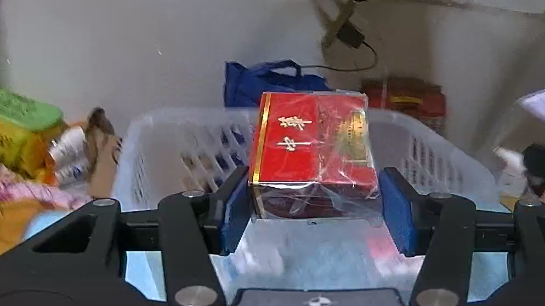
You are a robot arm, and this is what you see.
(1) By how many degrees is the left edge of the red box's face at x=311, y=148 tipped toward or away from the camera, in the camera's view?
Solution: 0 degrees
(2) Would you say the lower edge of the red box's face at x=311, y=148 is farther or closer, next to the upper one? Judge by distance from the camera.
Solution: Closer
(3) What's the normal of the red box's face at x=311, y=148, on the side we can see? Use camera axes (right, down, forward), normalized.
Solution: [-0.06, -0.66, -0.75]
